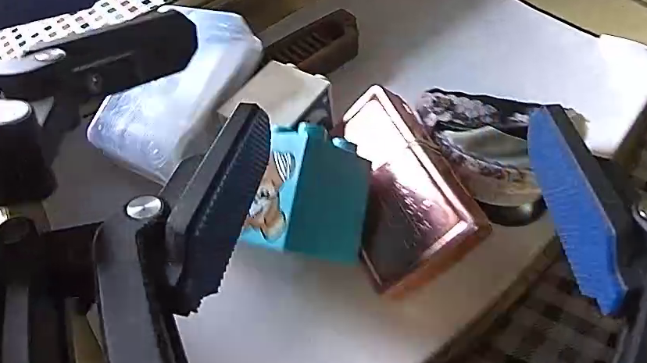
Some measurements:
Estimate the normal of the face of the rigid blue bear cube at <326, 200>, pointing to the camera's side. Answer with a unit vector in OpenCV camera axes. (0.62, 0.07, -0.78)
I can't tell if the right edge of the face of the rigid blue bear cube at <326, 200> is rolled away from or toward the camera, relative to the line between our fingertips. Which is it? away
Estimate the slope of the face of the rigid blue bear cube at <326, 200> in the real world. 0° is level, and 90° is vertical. 57°
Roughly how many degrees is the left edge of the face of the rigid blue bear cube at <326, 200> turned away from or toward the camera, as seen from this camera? 39° toward
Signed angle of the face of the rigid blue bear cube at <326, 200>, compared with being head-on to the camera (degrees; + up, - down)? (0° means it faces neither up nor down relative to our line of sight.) -7
